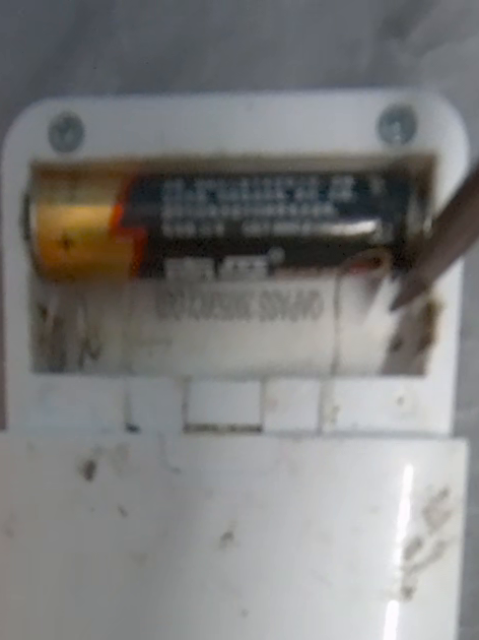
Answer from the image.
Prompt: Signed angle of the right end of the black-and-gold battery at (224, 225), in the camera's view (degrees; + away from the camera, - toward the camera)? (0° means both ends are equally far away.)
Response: -5

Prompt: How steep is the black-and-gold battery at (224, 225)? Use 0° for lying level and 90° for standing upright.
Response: 18 deg.

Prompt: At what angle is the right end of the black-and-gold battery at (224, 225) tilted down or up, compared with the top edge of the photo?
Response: 1 deg up.

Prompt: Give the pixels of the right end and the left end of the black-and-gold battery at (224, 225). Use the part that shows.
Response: (424, 222) and (26, 227)

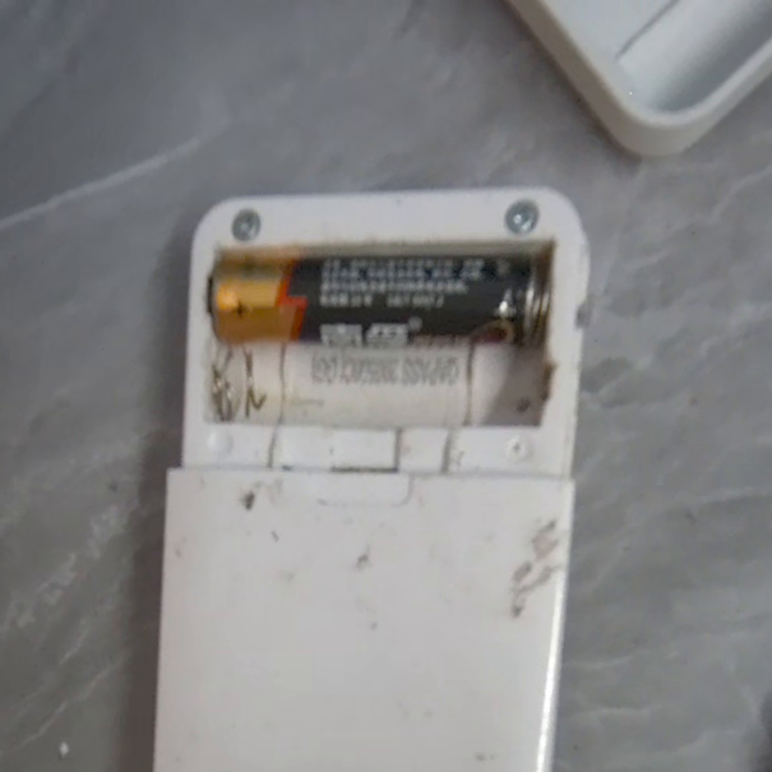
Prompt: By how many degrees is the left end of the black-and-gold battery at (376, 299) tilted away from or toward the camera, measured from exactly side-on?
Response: 6 deg away.

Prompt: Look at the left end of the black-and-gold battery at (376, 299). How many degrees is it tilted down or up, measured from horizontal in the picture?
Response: 0 deg.

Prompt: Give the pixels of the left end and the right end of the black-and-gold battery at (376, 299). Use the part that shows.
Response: (208, 299) and (550, 298)

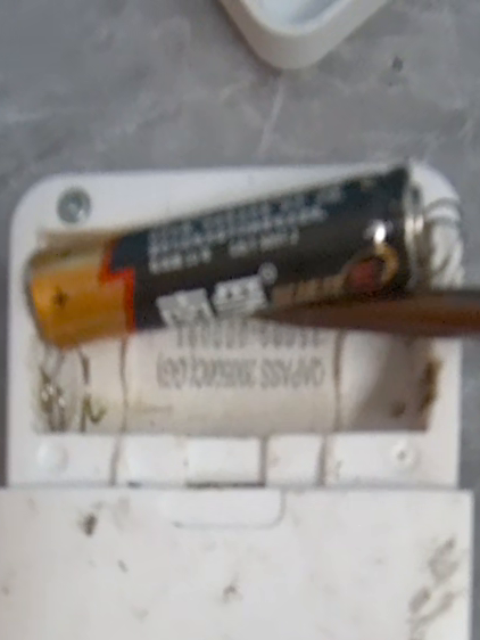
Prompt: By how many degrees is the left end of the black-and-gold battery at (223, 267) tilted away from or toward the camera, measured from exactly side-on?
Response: 7 deg away.

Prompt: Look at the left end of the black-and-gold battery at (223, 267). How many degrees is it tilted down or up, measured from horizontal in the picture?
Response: 12 deg down.

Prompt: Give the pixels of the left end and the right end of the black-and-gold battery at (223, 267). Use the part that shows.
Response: (31, 308) and (424, 223)

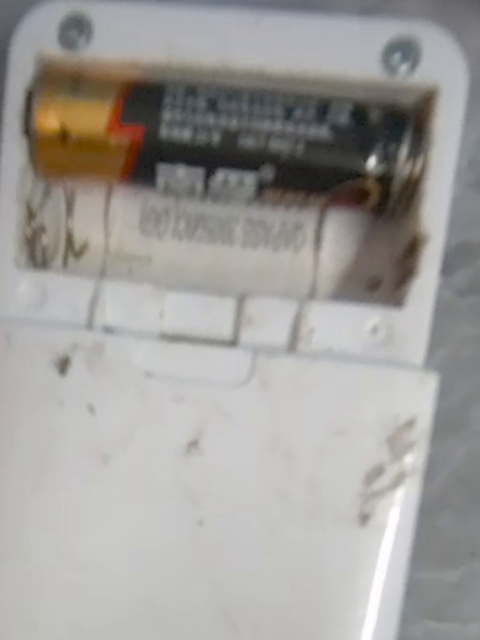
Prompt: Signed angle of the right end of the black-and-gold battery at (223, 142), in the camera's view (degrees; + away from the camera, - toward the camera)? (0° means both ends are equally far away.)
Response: -3

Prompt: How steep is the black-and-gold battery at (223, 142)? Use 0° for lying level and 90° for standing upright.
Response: 0 deg.

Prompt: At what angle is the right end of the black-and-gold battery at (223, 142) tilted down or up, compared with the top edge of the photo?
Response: 7 deg down.

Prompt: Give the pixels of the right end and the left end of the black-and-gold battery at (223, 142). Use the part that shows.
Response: (424, 165) and (26, 119)

